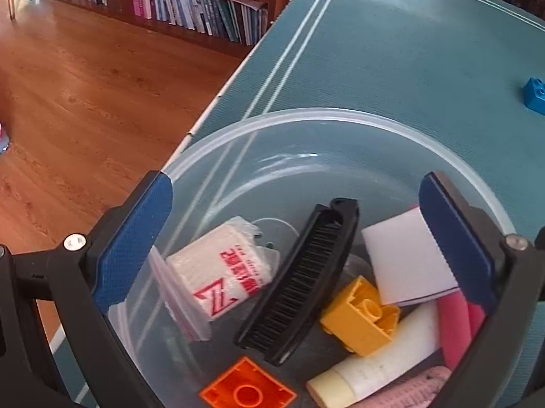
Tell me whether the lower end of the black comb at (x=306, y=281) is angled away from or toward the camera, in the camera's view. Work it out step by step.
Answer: Ends: lower (x=257, y=360); upper (x=350, y=197)
Axis, upper to lower (right, down, forward): x=-0.51, y=0.77, z=-0.38
Result: toward the camera
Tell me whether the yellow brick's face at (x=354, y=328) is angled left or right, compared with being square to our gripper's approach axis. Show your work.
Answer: Normal (right, down, forward): x=-0.44, y=0.19, z=-0.88
Fingers: x=0.05, y=-0.60, z=0.80
Result: left
